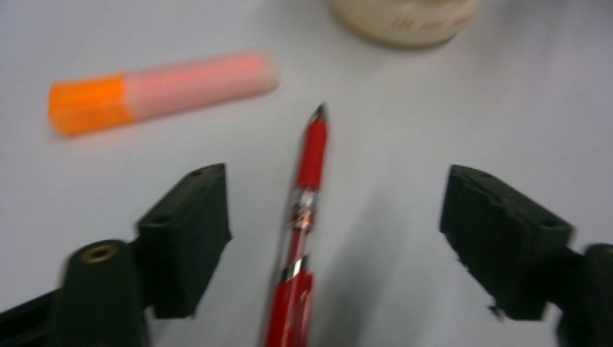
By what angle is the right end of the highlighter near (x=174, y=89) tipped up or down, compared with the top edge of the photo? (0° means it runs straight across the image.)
Up by 12 degrees.

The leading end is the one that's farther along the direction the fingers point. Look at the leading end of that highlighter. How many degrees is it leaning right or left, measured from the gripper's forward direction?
Right by 70 degrees.

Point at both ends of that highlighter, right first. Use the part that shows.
(x=277, y=67) and (x=48, y=116)

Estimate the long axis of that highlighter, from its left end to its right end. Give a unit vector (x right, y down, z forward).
x=0.92, y=-0.29, z=0.26

